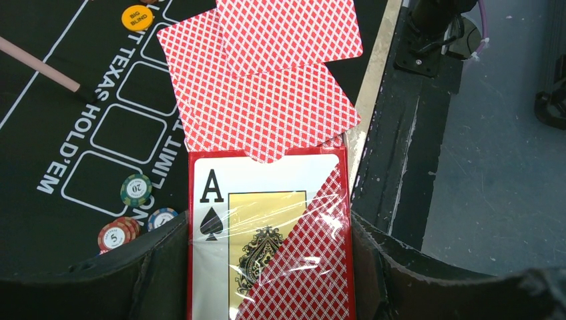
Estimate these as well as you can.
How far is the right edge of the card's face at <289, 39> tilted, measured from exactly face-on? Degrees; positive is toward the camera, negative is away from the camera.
-2
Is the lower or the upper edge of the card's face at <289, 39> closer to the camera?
Lower.
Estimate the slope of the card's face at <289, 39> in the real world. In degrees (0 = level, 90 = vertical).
7°.
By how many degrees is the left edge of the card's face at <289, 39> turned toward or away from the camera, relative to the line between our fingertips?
0°.
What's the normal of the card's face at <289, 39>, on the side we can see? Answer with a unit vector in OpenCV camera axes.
[0.00, -0.15, -0.99]
